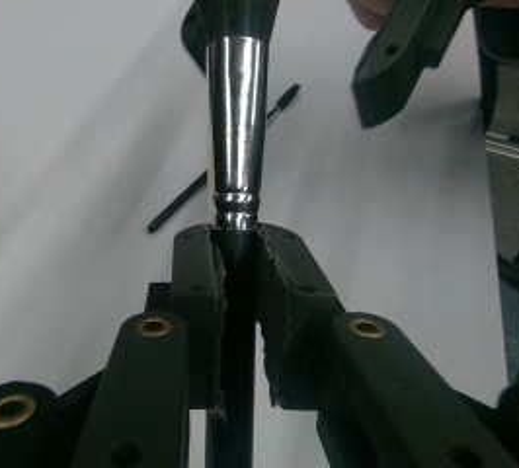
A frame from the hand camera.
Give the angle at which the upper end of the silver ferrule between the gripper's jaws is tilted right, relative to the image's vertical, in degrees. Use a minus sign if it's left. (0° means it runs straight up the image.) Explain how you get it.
Ends: upper [239, 37]; lower [233, 229]
Result: 2
